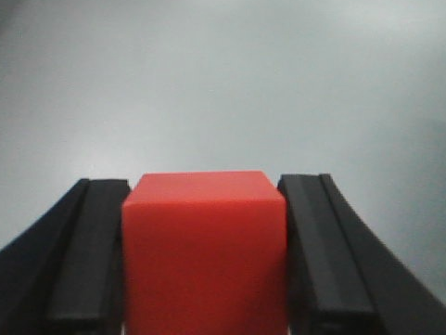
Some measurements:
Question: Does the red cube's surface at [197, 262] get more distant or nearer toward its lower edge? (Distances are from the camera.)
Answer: more distant

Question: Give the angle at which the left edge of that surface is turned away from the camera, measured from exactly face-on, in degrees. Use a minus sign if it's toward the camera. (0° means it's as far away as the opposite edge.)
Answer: -2

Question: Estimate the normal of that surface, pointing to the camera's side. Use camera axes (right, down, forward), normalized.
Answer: (0.08, 0.35, -0.93)

